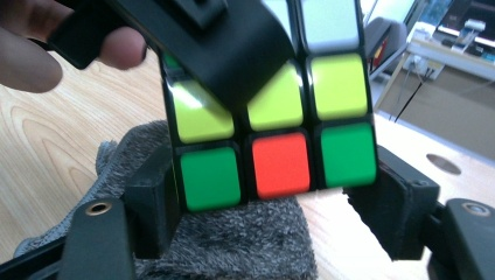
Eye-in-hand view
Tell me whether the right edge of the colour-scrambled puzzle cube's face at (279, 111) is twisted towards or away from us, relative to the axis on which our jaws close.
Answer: away from us
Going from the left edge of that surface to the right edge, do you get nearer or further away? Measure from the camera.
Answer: further away
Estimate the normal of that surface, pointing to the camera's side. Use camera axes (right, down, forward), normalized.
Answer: x=0.19, y=0.17, z=-0.97
